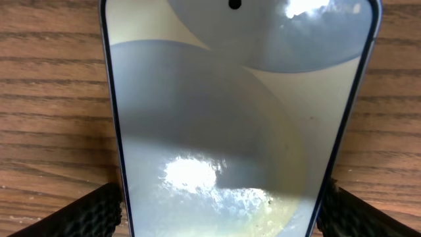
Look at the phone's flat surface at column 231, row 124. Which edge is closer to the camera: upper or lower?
upper

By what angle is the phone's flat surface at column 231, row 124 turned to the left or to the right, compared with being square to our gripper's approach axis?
left by 1°

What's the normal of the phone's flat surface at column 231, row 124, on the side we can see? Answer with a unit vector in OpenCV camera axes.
x=-0.03, y=0.39, z=-0.92

